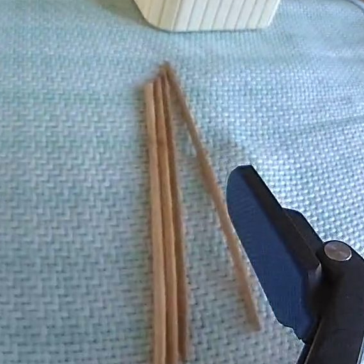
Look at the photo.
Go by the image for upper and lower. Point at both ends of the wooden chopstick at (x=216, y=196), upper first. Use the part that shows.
(x=166, y=63) and (x=258, y=330)
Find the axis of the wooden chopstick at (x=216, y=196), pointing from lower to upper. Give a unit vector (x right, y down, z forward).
x=-0.26, y=-0.83, z=0.49
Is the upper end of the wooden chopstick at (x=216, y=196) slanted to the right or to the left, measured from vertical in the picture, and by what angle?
To the left by 19°.
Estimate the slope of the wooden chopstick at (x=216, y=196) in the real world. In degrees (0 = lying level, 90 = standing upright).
0°.
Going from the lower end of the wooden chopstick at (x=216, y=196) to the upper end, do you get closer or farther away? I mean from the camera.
Farther away.
